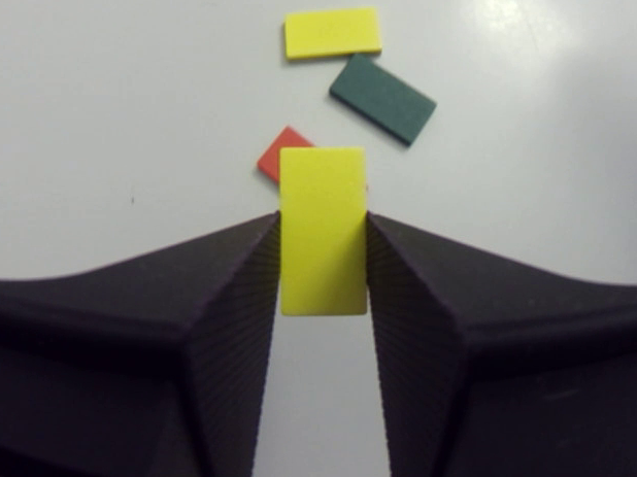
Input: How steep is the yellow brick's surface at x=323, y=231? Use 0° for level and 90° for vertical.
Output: 6 deg
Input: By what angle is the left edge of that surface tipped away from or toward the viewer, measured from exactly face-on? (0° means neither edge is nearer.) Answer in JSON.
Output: {"direction": "none", "degrees": 0}
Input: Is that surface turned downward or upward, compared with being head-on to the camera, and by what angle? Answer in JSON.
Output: {"direction": "down", "degrees": 3}
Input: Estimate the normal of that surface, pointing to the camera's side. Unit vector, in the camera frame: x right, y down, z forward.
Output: x=-0.01, y=0.07, z=-1.00
